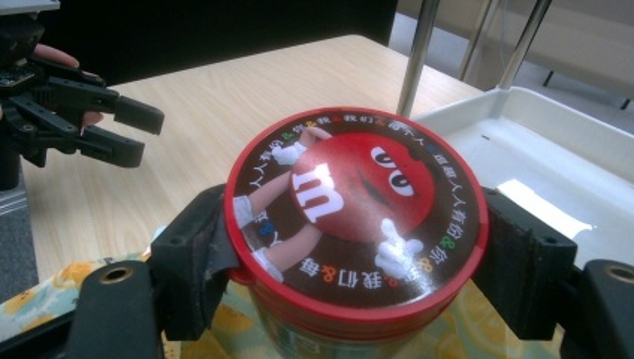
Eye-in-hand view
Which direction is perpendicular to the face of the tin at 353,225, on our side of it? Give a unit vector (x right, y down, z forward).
[0.04, -0.59, -0.80]
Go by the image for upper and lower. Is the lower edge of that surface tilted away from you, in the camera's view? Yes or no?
No
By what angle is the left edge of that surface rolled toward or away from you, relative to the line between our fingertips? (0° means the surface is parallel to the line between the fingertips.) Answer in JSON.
{"direction": "toward", "degrees": 2}
